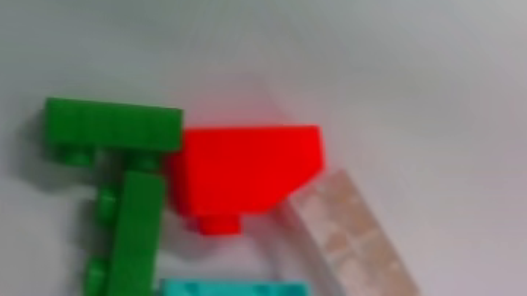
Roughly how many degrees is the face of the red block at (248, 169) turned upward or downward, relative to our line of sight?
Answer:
up by 4°
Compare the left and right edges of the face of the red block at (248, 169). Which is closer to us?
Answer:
left
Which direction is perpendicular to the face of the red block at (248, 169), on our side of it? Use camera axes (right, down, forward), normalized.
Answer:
x=0.30, y=-0.09, z=-0.95
